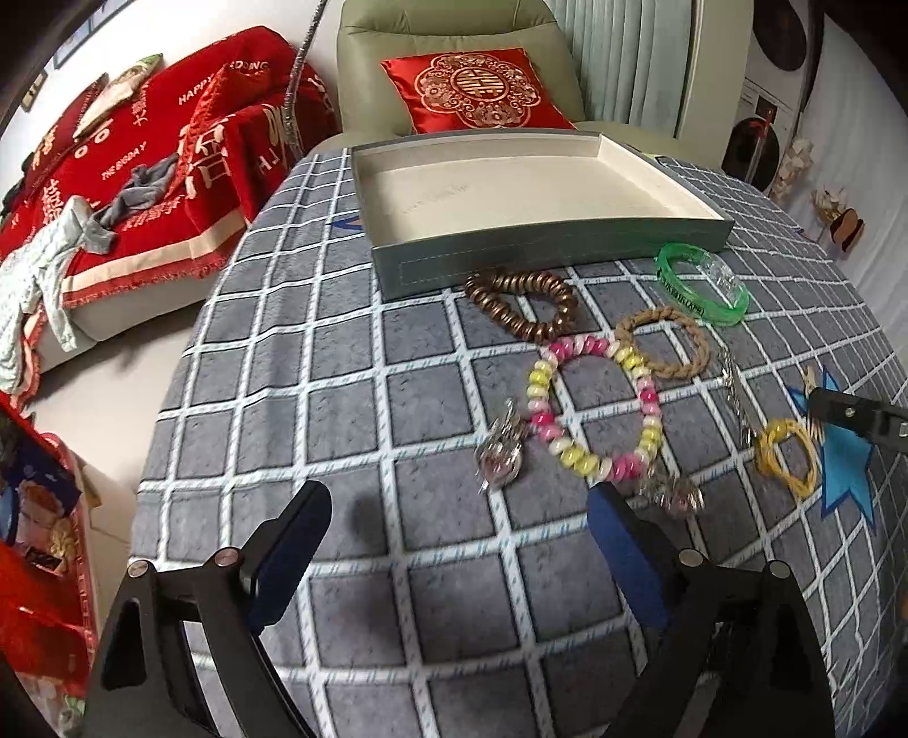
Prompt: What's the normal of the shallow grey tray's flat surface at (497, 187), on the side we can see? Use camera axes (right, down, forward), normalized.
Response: x=-0.02, y=-0.60, z=-0.80

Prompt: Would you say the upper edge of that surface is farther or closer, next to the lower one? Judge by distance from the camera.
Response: Farther

